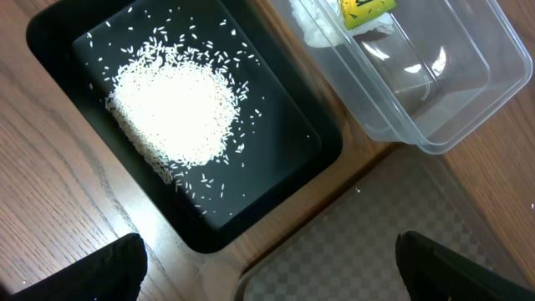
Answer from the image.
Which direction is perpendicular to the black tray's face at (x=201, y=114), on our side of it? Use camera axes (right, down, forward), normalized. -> (0.13, -0.01, -0.99)
